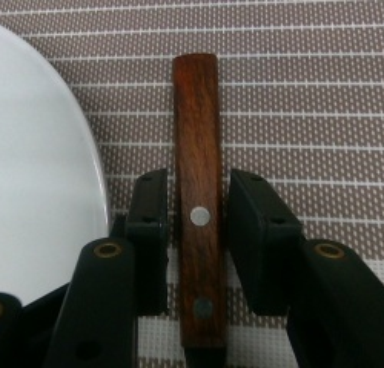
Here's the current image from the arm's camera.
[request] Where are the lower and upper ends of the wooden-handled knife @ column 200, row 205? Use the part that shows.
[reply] column 204, row 366 and column 196, row 54
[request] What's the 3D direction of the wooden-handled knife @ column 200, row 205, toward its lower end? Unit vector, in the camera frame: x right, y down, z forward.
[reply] [0.02, 0.96, -0.26]
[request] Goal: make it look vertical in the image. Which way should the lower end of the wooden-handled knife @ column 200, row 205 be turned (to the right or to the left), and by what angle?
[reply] Turn it 2 degrees left
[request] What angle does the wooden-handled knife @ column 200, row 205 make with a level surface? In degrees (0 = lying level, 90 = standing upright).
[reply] 1 degree
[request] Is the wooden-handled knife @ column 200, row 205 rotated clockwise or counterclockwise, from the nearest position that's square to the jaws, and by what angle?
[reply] 0 degrees
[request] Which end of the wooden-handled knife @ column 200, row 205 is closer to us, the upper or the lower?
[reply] Lower
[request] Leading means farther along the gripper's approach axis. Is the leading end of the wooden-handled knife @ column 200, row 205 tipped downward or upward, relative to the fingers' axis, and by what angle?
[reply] 57 degrees up
